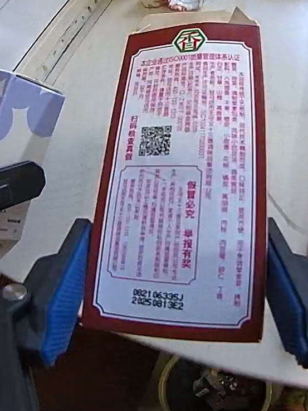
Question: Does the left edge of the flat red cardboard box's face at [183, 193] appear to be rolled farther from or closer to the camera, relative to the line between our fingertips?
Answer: farther

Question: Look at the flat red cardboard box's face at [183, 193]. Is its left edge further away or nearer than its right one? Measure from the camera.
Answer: further away

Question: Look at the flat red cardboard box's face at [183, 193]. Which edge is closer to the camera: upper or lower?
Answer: lower

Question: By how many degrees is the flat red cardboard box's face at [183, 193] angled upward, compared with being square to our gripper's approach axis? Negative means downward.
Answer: 39

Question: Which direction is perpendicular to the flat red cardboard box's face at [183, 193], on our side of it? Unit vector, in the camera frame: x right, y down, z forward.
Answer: (-0.25, -0.21, -0.94)

